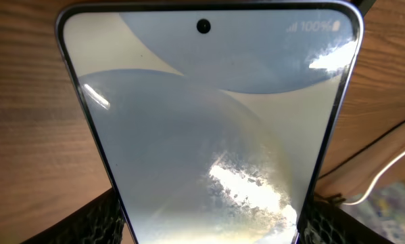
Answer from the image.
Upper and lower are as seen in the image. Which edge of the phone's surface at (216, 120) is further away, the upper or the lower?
Lower.
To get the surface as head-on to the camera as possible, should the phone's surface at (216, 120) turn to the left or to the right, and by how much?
0°.
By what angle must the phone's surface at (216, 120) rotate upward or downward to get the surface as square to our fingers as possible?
Turn it 2° up.
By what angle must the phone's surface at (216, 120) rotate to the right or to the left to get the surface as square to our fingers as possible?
0°.
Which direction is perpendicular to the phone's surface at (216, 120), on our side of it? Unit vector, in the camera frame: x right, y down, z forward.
[-0.06, 0.48, -0.88]
